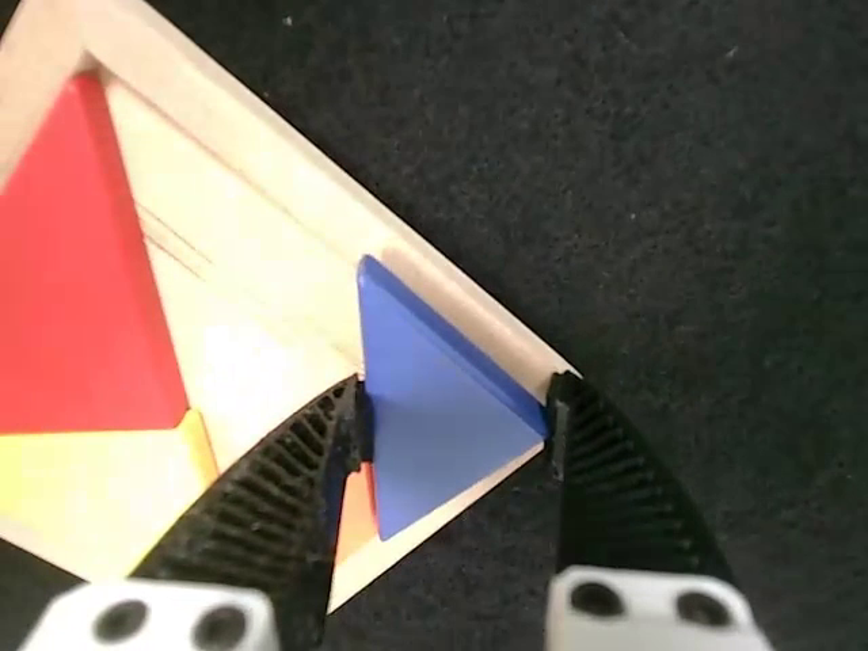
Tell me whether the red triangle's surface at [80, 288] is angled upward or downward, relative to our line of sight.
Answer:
down
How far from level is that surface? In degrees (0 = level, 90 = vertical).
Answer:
1 deg
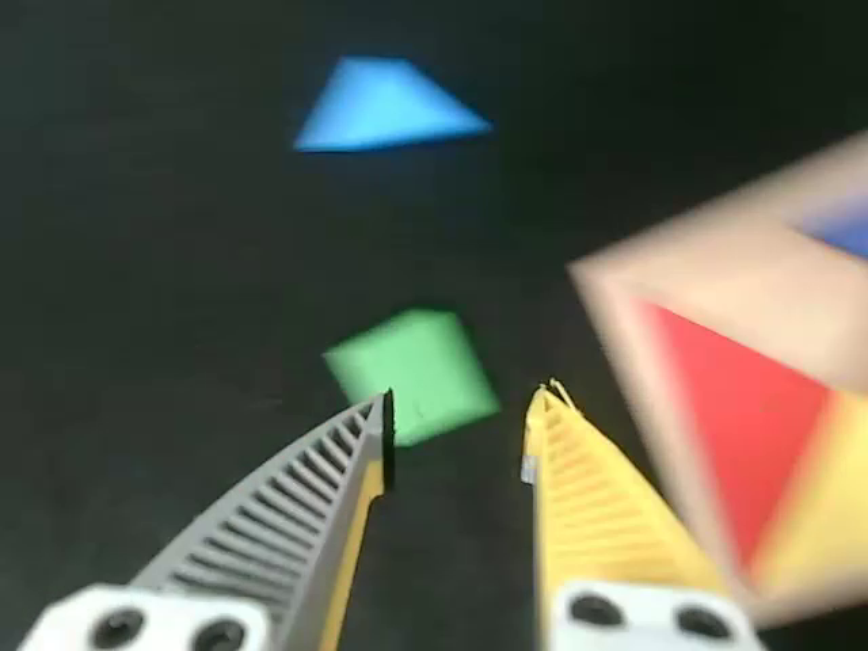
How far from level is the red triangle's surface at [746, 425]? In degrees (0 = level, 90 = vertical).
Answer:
0 deg
